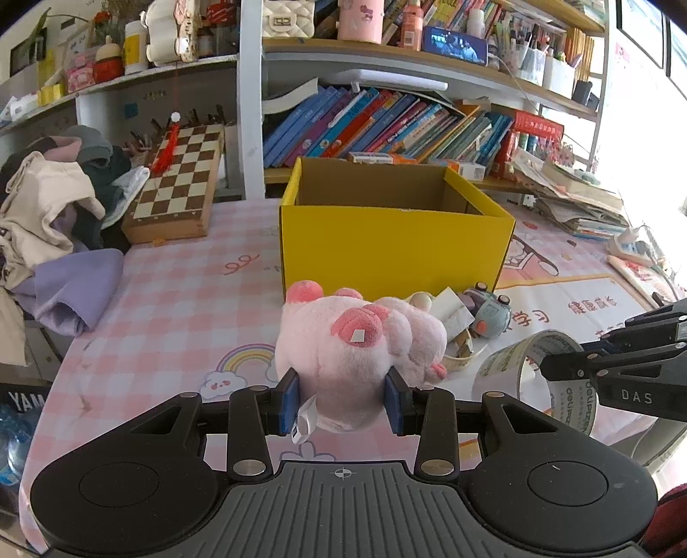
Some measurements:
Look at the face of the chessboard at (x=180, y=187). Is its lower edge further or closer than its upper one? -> Closer.
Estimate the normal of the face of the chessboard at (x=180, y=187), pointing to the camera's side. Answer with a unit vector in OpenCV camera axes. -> [0.13, -0.51, -0.85]
